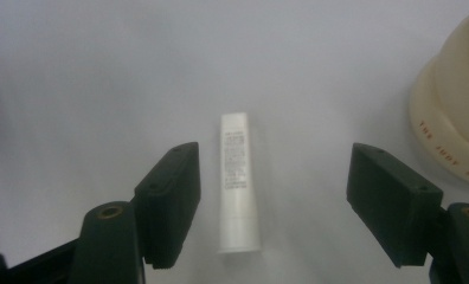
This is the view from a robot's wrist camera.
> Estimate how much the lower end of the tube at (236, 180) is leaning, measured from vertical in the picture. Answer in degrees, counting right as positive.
4
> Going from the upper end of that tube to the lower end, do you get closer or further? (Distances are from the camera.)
Closer.
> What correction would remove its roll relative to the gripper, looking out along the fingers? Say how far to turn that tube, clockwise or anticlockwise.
Turn it 7° clockwise.
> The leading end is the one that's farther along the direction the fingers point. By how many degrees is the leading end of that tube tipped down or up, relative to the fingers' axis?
48° up.
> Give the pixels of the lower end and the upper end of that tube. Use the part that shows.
(240, 252) and (232, 113)
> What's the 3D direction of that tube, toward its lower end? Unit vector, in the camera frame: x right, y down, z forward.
x=0.06, y=0.91, z=-0.42
